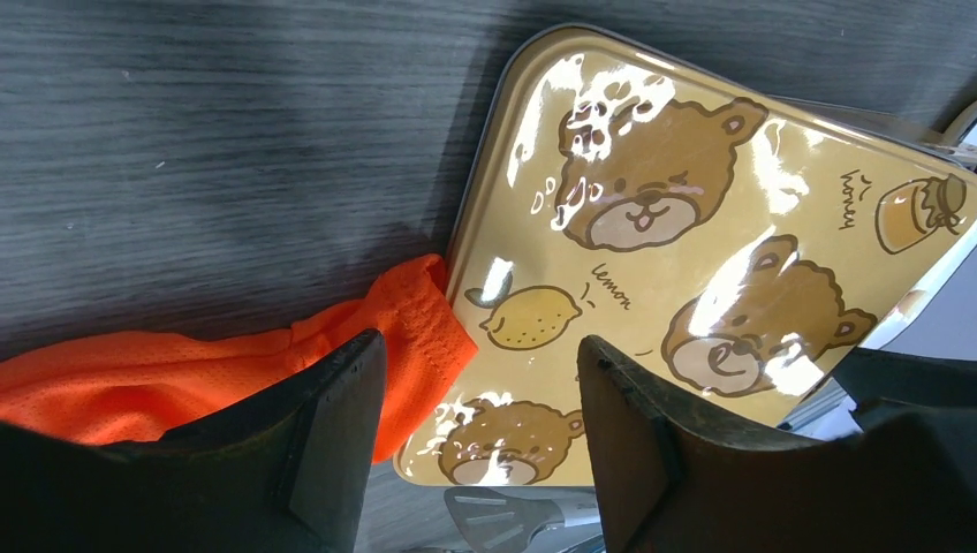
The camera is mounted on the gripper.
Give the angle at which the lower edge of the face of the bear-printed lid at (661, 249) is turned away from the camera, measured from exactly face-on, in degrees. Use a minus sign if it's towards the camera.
35
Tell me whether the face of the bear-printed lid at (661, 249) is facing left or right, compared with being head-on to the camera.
right
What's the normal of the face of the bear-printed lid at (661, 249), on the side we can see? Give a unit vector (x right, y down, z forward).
x=0.17, y=0.56, z=-0.81
